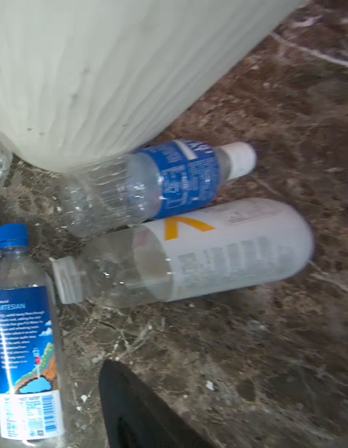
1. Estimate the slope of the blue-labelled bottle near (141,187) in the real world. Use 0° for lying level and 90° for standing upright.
3°.
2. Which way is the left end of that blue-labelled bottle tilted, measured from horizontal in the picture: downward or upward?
Down.
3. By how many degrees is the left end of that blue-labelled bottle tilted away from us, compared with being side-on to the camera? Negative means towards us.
-25
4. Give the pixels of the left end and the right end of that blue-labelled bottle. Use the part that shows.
(60,208) and (256,158)
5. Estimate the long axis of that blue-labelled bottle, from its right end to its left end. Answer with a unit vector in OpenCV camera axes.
x=-0.86, y=0.23, z=-0.45
